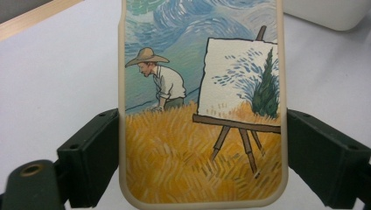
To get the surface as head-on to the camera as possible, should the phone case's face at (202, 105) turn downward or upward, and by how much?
turn it down by 2°
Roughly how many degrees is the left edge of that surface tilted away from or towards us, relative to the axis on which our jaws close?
towards by 1°
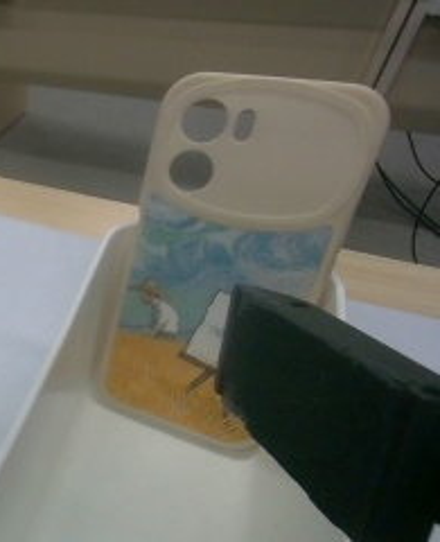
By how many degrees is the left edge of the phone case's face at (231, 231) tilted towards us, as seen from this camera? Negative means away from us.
-3
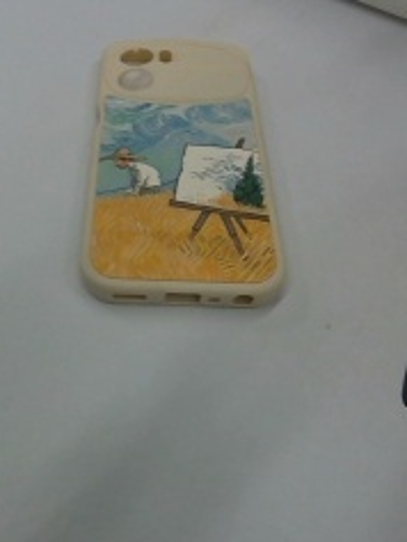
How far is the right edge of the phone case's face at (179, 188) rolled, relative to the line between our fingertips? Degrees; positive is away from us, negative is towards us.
1
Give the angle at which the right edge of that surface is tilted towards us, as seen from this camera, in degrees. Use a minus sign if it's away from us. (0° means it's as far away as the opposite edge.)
-8
